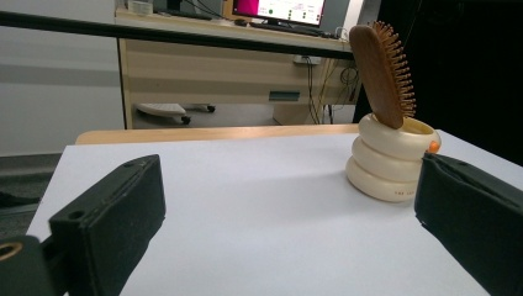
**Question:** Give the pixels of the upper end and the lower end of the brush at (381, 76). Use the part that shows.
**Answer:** (367, 20) and (395, 129)

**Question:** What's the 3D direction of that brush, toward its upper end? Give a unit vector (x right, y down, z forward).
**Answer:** [-0.41, -0.83, -0.38]

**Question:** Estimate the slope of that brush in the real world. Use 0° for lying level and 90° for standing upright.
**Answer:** 58°

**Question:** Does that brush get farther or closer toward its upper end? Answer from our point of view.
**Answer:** Closer

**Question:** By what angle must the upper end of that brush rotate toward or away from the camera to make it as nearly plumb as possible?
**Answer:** Turn it 14° away from the camera

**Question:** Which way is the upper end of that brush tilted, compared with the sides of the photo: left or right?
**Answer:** Left

